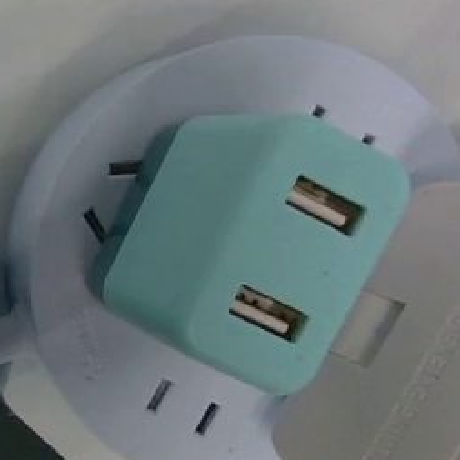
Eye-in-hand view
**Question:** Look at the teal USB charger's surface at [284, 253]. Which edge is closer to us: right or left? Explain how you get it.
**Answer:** Normal (right, down, forward): [0.41, 0.11, -0.90]
Result: the left edge

